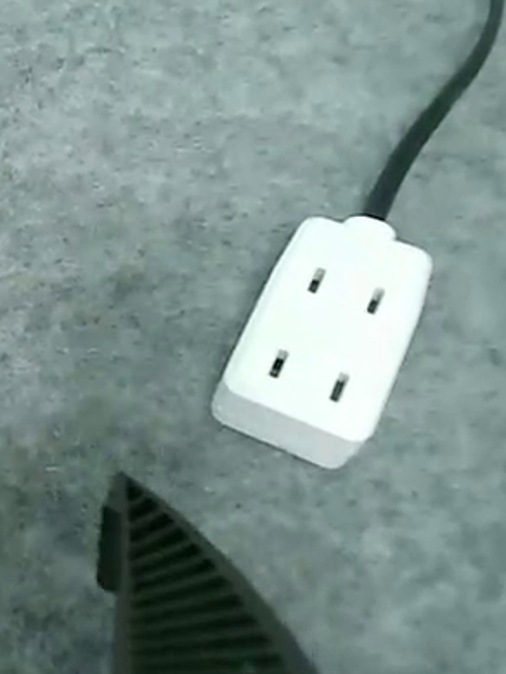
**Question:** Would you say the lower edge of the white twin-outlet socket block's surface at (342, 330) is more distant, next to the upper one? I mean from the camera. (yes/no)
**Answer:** no

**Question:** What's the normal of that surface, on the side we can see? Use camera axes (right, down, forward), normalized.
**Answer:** x=0.17, y=-0.46, z=-0.87

